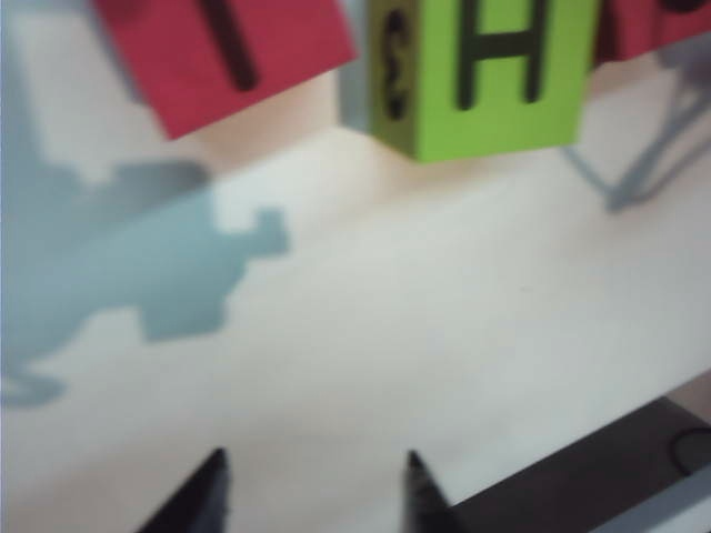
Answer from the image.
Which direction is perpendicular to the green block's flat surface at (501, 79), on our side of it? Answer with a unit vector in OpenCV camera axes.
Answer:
x=0.25, y=0.37, z=-0.89
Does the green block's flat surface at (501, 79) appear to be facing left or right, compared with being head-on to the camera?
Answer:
right
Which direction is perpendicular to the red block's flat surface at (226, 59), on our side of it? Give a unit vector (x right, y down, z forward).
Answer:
x=0.29, y=0.37, z=-0.89
